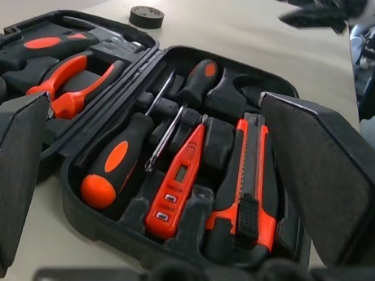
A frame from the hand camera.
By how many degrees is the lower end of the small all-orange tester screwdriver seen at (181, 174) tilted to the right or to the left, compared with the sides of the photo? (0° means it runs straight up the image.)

Left by 23 deg.

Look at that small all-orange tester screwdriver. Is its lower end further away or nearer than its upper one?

Nearer.

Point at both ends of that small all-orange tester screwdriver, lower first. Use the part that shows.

(155, 236) and (205, 115)

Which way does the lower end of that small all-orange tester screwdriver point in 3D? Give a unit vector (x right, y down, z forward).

x=-0.27, y=0.58, z=-0.77

